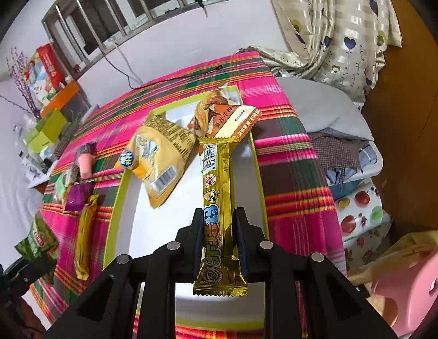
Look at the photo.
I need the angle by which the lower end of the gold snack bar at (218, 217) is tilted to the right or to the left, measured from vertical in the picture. 2° right
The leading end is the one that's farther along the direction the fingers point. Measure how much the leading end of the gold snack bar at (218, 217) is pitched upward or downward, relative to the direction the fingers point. 46° up
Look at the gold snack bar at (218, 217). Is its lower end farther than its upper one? no
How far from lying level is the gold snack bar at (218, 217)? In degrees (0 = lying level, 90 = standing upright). 8°
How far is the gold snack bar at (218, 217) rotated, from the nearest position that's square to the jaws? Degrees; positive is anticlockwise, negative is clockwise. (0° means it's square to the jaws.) 3
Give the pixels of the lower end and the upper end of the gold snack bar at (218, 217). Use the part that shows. (221, 297) and (215, 136)
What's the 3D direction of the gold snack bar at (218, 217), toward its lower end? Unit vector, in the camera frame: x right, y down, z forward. [0.04, 0.88, -0.48]
